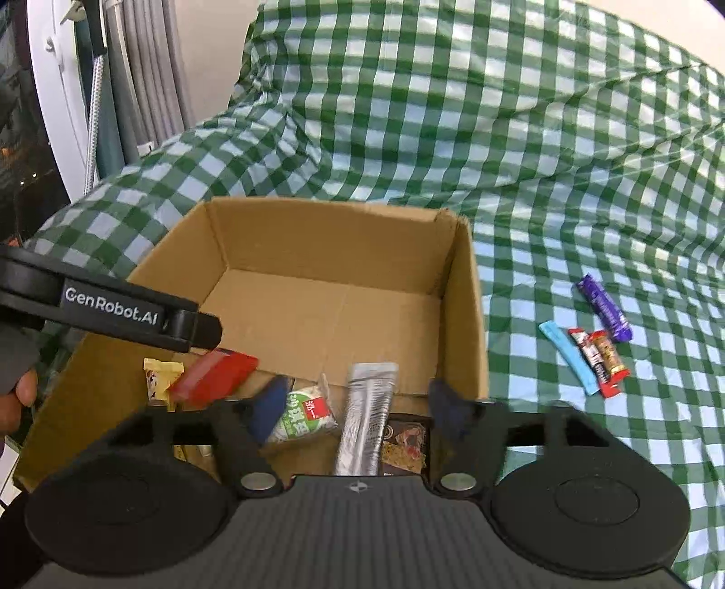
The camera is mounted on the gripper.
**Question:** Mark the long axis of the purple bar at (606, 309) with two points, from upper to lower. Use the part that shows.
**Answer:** (582, 277) and (628, 343)

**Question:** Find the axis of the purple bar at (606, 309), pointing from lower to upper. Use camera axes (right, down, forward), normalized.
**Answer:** x=-0.14, y=-0.68, z=0.72

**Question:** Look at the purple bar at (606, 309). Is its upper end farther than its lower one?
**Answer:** yep

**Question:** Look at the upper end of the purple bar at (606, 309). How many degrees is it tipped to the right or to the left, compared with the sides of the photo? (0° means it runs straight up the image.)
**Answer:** left by 35°

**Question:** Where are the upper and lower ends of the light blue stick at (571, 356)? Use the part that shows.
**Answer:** (545, 319) and (596, 393)

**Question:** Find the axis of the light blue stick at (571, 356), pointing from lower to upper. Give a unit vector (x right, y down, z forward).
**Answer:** x=-0.25, y=-0.64, z=0.72

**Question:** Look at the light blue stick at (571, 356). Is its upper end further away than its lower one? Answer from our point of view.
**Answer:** yep

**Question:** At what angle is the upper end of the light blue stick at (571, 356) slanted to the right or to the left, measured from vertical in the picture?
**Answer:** left by 35°

